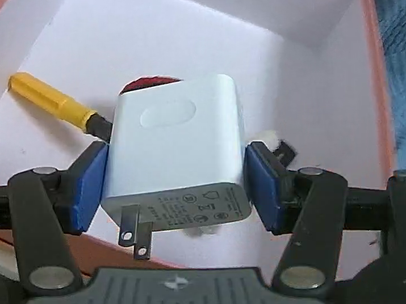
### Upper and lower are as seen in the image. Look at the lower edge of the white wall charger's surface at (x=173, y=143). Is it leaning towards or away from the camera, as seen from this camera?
towards the camera

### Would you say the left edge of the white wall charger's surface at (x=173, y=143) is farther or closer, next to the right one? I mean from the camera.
farther

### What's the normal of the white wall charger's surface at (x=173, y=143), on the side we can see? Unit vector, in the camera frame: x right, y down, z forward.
[-0.15, -0.47, -0.87]

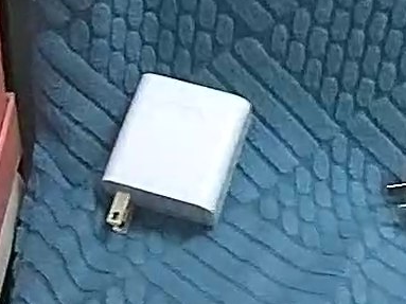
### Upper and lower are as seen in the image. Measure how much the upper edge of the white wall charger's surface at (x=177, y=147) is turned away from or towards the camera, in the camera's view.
away from the camera by 23 deg

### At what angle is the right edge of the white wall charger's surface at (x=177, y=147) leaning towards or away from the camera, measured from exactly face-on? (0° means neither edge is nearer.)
0 deg

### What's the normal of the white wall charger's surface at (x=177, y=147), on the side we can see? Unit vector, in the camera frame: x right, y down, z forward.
[0.04, -0.38, -0.92]

